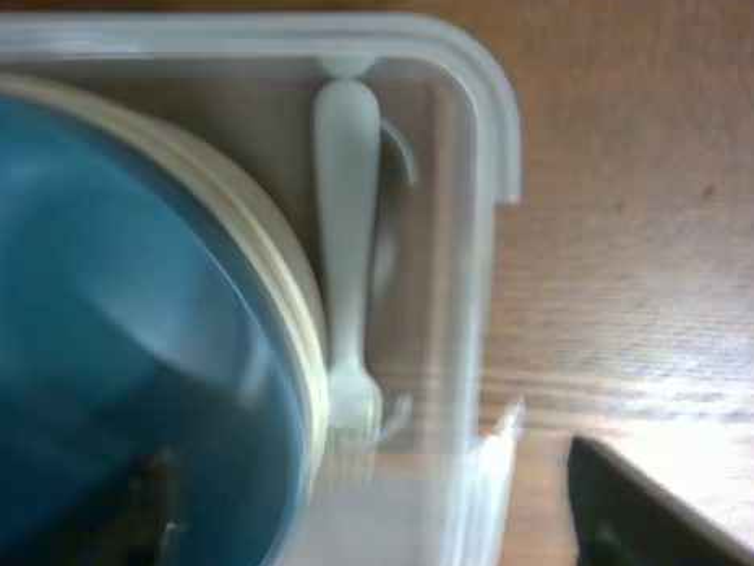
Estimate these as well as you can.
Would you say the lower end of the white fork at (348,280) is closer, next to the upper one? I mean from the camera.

no

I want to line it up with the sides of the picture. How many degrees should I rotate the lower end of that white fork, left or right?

turn it left by 2°

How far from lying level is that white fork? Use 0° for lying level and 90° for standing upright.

2°

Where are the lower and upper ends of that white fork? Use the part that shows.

(354,482) and (342,80)

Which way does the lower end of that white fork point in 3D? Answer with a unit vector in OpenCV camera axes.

[0.01, 0.94, 0.34]

